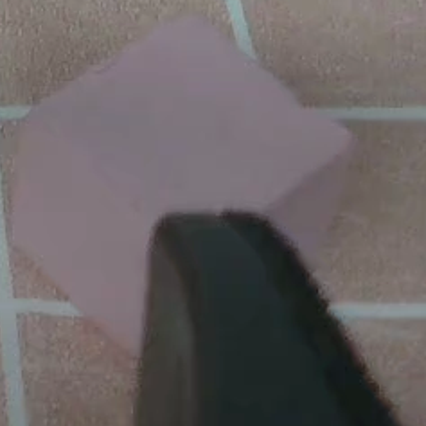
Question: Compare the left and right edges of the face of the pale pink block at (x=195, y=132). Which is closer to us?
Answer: Left.

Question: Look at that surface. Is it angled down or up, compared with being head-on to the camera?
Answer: Up.

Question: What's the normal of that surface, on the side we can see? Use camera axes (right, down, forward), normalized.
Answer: [0.17, -0.59, -0.79]

